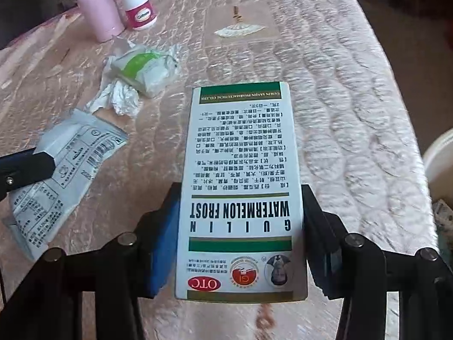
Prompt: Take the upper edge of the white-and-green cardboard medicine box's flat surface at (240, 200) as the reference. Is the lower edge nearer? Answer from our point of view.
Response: yes

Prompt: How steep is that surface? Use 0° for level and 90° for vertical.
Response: 10 degrees

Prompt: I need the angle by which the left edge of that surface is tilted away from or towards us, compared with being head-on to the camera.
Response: away from us by 7 degrees

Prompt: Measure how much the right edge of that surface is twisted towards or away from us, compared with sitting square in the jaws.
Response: towards us by 7 degrees

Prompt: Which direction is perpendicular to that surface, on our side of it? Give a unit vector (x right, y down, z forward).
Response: (-0.16, -0.35, -0.92)

